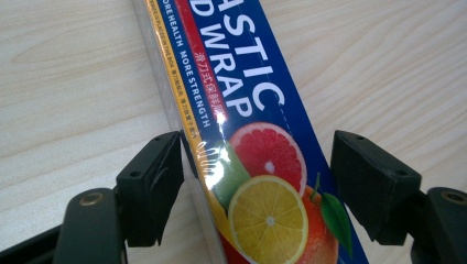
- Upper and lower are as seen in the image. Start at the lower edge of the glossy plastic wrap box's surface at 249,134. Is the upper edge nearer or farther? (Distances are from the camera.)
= farther
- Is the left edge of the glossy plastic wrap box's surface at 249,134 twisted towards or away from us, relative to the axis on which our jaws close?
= towards us
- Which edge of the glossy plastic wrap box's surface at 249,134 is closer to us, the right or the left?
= the left edge
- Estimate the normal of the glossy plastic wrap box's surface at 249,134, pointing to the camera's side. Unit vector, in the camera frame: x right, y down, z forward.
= (0.18, -0.22, -0.96)
